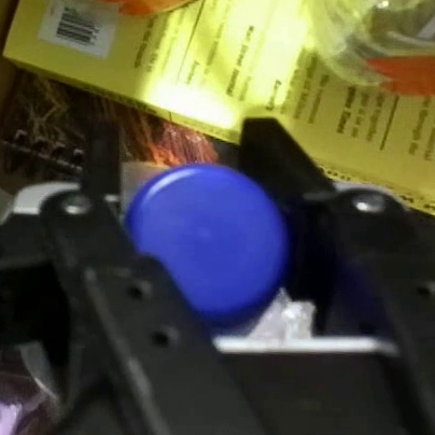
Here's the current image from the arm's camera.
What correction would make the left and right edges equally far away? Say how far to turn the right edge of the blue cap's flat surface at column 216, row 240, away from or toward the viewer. Turn it toward the viewer by 8 degrees
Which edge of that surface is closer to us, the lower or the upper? Lower
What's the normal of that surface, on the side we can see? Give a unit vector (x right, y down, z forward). x=0.13, y=-0.32, z=-0.94
